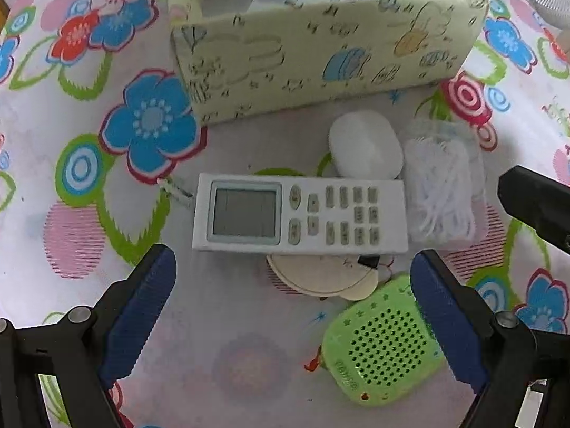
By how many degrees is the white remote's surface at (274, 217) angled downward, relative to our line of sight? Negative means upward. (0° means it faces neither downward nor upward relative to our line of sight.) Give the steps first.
Normal (right, down, forward): [0.03, -0.23, -0.97]
Result: -12
